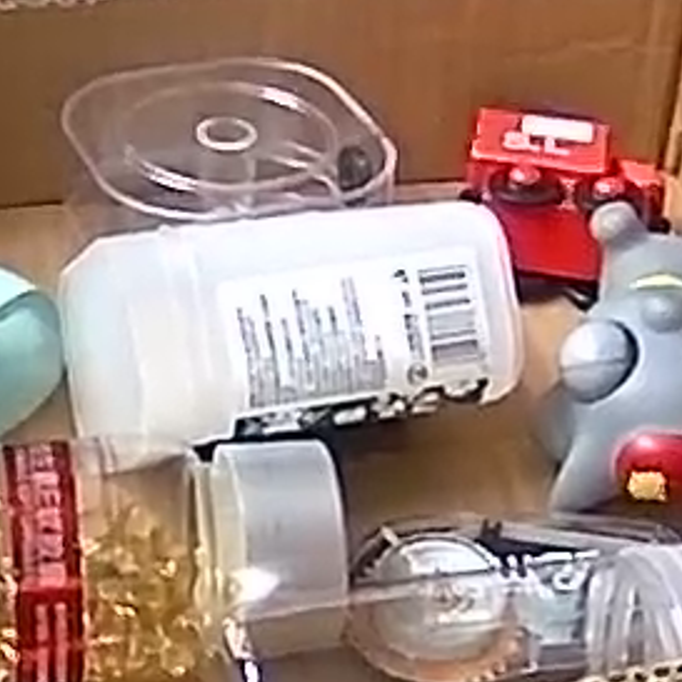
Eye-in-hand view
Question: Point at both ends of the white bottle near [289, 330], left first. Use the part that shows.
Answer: [62, 364] and [515, 296]

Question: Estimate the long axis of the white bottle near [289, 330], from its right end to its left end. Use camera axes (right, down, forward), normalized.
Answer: [-0.93, 0.14, -0.33]

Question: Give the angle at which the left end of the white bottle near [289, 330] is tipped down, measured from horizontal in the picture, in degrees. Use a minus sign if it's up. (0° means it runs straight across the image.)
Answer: 9

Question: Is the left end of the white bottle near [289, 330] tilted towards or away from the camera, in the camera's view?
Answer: towards the camera

